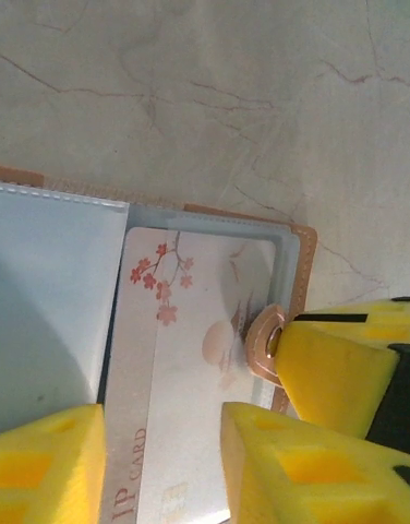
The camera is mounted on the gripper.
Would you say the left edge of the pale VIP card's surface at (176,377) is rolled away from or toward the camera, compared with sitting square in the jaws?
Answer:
toward the camera
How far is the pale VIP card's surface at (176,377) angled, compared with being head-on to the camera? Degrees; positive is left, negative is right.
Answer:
-43
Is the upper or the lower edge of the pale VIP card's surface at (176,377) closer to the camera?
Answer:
the upper edge
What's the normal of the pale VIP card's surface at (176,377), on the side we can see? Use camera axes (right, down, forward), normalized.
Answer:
x=0.69, y=0.18, z=-0.71
